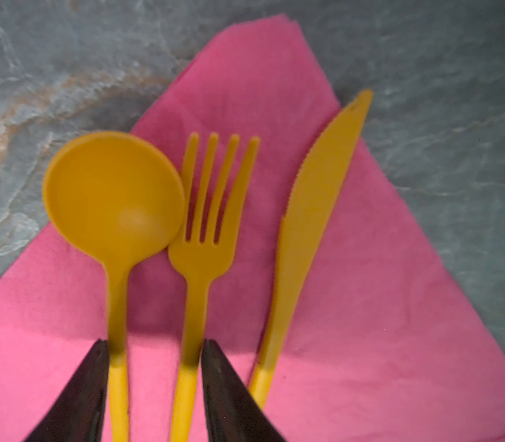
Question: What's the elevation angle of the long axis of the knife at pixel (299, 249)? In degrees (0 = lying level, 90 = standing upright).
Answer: 0 degrees

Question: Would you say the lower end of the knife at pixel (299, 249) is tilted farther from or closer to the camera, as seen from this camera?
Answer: Farther from the camera

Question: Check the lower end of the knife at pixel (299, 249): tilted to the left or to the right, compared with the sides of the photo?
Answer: To the left

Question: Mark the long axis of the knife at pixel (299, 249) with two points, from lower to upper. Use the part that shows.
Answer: (253, 403) and (346, 89)

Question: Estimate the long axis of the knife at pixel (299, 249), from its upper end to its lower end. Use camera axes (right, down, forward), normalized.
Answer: [-0.21, 0.93, 0.30]

